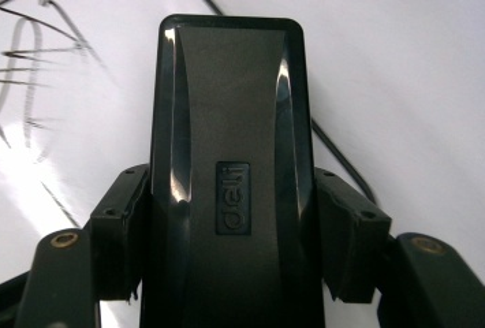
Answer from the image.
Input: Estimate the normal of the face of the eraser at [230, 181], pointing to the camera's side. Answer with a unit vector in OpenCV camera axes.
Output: (0.14, -0.21, -0.97)
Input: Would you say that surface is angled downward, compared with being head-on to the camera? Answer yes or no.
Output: no
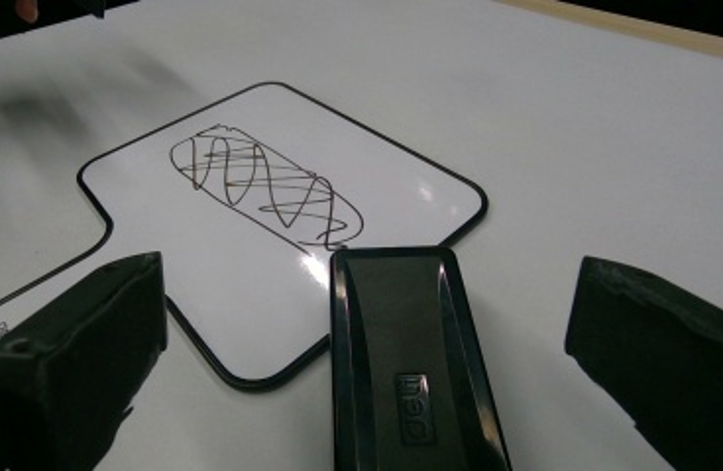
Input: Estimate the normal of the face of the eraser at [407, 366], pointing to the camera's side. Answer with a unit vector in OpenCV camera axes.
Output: (0.01, -0.66, -0.75)
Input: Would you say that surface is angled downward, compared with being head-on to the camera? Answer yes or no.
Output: no
